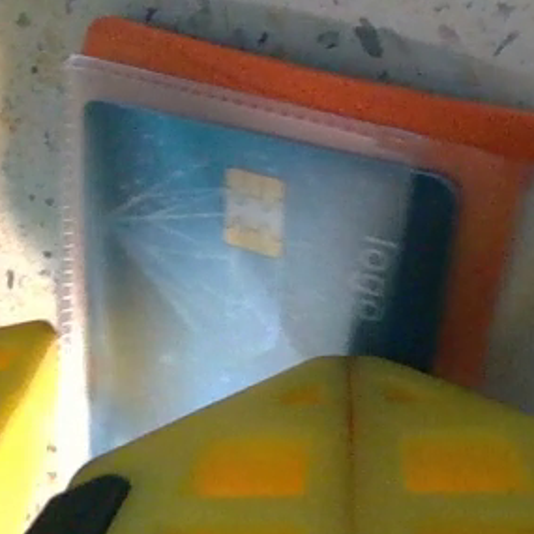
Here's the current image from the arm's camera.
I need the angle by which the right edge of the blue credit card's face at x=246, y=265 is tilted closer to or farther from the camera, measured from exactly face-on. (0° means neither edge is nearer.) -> closer by 38°
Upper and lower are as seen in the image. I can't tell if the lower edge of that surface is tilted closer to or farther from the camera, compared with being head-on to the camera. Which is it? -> farther
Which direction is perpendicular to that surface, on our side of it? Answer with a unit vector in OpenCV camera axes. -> (-0.57, 0.33, -0.76)
